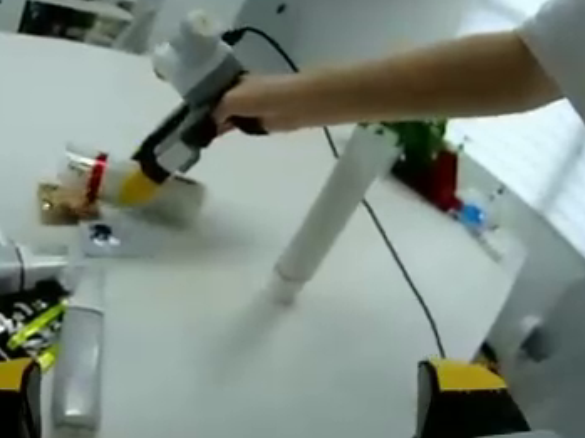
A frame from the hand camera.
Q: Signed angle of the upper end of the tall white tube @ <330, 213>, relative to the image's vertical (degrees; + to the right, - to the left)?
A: 31
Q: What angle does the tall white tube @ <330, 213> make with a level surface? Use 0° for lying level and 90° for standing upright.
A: 87°.
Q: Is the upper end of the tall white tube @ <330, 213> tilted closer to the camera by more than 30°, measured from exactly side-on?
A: No.
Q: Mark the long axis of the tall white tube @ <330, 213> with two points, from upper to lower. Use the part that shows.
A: <380, 125> and <275, 298>
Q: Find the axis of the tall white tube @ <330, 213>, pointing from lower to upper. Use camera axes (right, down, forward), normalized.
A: x=0.46, y=-0.80, z=-0.37
